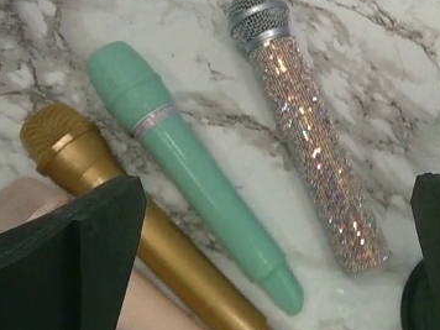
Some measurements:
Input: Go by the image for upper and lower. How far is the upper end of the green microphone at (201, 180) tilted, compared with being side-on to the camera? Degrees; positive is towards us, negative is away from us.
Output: -3
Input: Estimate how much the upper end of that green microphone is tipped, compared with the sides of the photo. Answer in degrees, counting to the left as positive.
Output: 38
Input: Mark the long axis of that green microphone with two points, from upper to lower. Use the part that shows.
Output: (99, 49) and (301, 309)
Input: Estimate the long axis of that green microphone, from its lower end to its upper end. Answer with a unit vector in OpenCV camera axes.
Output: (-0.61, -0.79, 0.04)
